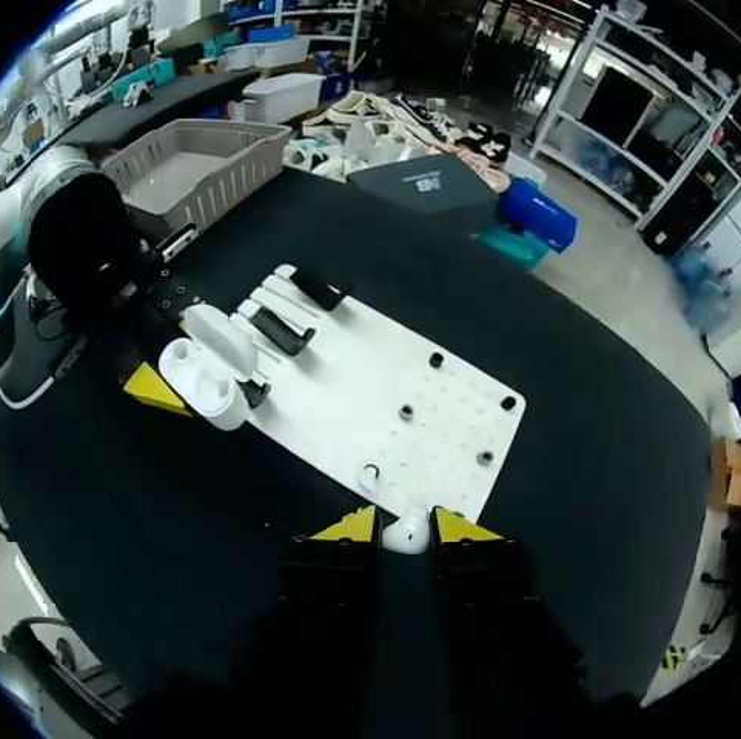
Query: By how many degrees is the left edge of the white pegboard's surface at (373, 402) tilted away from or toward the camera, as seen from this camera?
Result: toward by 5°
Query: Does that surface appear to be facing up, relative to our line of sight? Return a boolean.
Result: true
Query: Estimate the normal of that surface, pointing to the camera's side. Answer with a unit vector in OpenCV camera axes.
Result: (0.07, -0.42, -0.91)
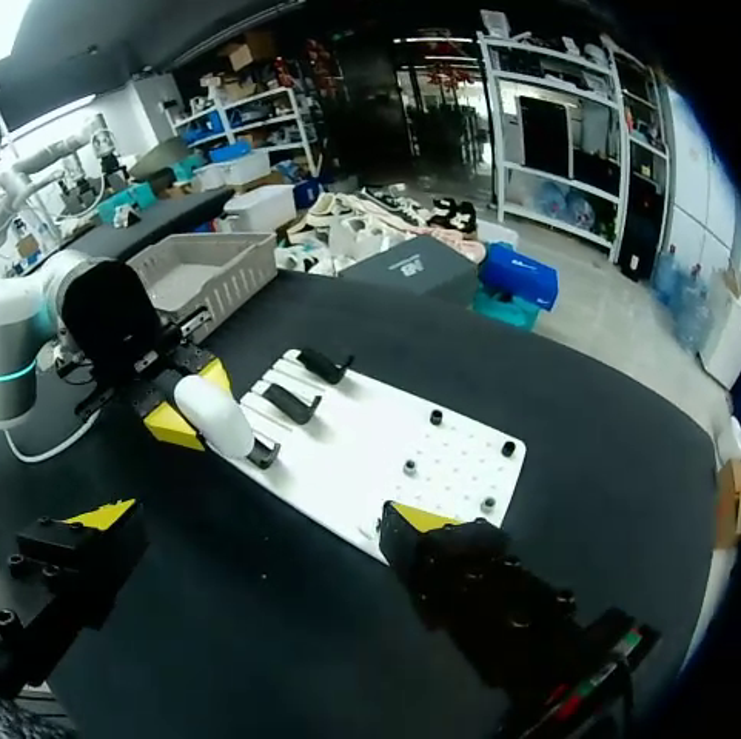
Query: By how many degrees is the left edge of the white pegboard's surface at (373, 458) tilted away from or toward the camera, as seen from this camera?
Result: away by 1°
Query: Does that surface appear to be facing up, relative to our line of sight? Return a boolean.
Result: true
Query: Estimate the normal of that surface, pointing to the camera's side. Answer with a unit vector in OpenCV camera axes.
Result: (-0.04, -0.69, -0.72)
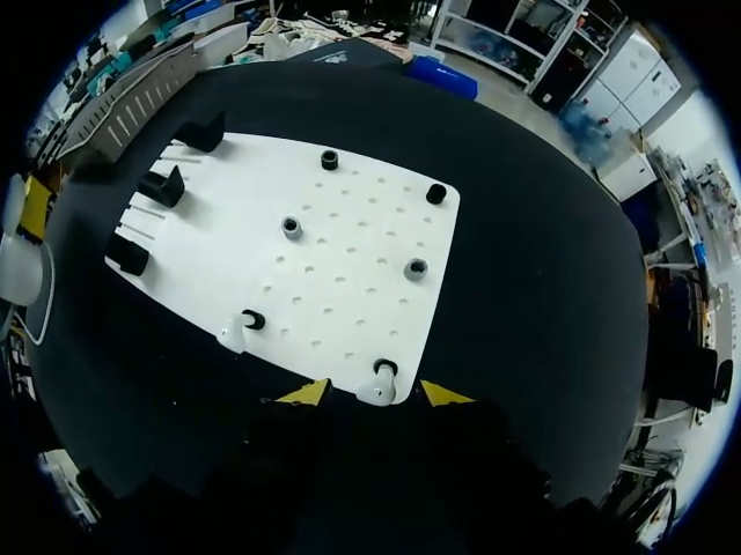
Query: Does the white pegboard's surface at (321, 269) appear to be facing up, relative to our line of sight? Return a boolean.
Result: true
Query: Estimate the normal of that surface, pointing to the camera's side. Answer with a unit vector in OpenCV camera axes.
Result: (0.09, -0.27, -0.96)
